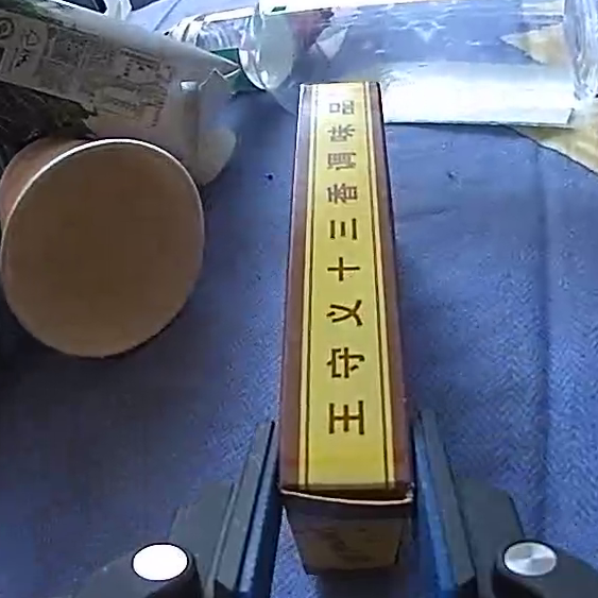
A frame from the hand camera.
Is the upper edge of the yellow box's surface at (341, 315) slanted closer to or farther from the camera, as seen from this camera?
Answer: Farther from the camera.
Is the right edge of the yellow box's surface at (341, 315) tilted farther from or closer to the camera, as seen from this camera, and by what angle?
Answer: Closer to the camera by 4°.
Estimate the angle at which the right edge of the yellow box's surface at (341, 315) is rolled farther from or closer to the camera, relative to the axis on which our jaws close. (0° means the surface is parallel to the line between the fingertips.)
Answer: Closer to the camera by 3°.
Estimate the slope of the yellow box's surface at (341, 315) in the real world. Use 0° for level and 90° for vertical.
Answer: 14°.
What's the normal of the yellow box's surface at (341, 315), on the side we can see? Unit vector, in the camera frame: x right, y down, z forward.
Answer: x=-0.10, y=-0.64, z=-0.76
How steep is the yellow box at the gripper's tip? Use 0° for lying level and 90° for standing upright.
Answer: 1°.
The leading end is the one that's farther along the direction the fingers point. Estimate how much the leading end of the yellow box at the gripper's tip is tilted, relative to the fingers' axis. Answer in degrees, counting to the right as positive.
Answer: 0
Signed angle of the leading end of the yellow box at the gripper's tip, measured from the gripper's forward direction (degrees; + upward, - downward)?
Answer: 34
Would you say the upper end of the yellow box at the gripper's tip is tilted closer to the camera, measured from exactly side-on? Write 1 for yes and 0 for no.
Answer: 0
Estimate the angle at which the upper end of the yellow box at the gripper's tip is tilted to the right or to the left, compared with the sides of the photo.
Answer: 0°.
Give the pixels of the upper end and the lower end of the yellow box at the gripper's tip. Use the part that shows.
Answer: (342, 83) and (341, 570)
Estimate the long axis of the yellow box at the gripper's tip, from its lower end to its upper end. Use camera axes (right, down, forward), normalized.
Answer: x=0.04, y=-0.78, z=0.63
